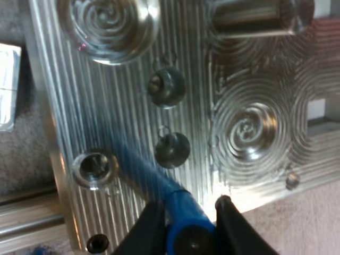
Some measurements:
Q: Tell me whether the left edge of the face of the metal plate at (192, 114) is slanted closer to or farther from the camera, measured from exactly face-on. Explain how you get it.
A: Normal (right, down, forward): [0.38, 0.24, -0.89]
Result: Closer.
